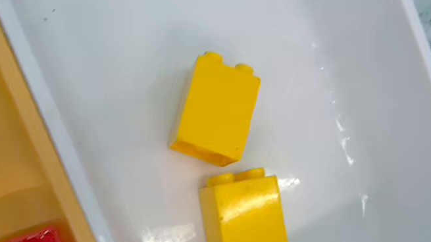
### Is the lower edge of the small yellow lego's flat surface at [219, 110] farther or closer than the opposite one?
Closer.

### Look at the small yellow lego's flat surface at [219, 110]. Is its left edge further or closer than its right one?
Closer.

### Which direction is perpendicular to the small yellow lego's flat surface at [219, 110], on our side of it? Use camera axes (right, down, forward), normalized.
[0.25, -0.20, -0.95]

